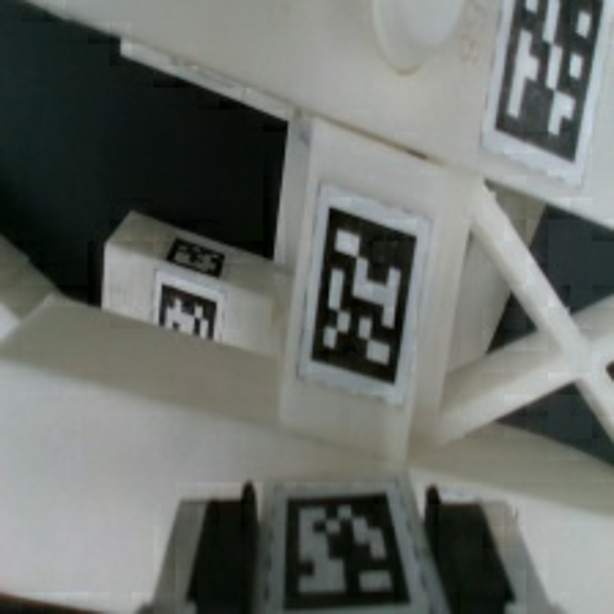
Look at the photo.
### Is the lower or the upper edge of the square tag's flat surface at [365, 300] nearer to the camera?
Upper

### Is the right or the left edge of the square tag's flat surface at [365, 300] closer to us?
Left

